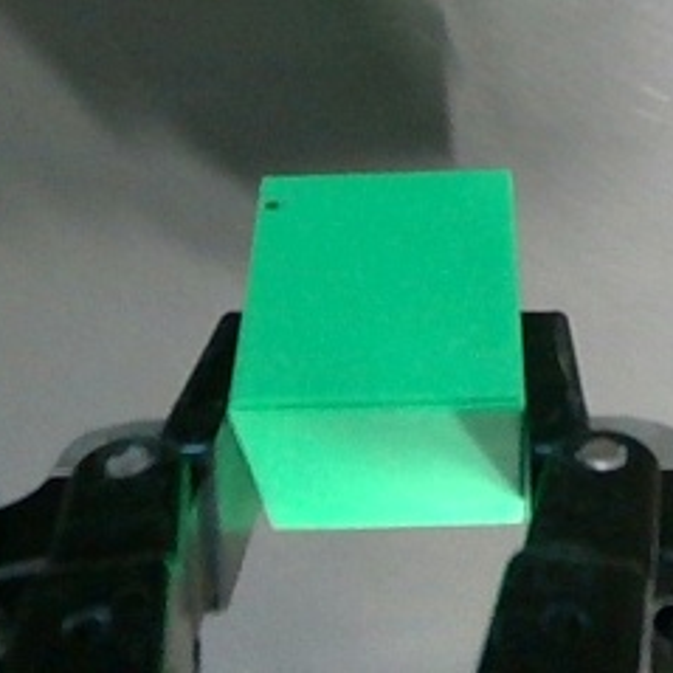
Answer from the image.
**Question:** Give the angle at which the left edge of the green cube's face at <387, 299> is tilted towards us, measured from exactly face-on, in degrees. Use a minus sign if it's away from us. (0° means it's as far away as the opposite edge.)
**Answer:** -4

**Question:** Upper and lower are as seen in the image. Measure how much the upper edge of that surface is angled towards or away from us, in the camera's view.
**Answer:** 32 deg away.

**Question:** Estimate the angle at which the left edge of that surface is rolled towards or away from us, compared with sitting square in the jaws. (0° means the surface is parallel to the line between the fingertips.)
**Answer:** 1 deg towards.

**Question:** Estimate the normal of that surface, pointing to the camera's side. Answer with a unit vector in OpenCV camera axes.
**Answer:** [-0.09, -0.50, -0.86]

